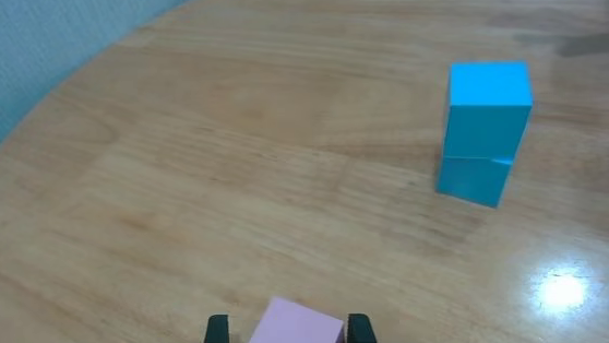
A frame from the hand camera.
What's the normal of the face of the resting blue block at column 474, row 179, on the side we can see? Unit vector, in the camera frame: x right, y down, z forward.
[-0.44, 0.68, -0.59]

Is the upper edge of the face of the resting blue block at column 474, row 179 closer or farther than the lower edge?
Closer

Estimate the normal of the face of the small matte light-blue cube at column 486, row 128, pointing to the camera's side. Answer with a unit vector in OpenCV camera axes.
[-0.21, 0.73, -0.65]

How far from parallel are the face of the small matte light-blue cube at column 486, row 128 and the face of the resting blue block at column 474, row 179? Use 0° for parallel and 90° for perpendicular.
13°

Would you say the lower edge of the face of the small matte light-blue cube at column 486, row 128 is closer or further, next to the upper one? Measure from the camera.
Further

